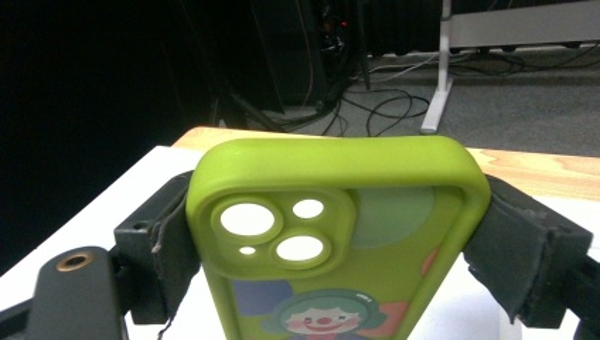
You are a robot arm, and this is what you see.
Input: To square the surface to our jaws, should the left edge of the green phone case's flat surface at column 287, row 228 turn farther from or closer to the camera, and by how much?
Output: turn it 4° farther from the camera
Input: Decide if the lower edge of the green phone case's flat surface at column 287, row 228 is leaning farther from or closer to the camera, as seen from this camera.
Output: farther from the camera
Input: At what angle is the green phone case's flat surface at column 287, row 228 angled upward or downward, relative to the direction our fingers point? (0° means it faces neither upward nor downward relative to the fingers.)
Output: 19° downward
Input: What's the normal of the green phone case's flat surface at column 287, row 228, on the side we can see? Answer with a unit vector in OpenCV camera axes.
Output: (0.07, 0.61, -0.79)
